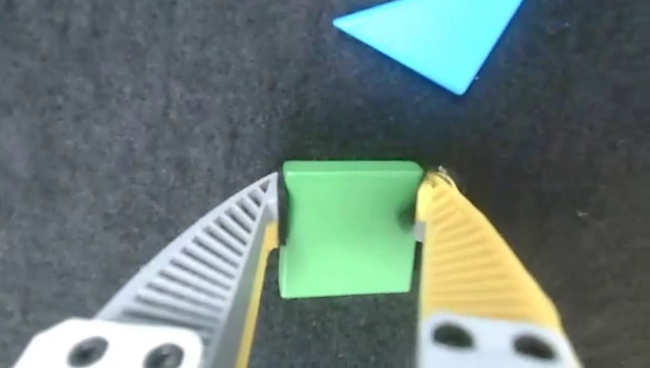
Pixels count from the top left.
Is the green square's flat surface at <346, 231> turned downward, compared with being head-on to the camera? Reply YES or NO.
YES
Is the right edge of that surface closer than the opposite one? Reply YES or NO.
NO
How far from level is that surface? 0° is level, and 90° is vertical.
5°
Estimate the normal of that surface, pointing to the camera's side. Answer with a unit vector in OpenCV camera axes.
[0.09, 0.43, -0.90]
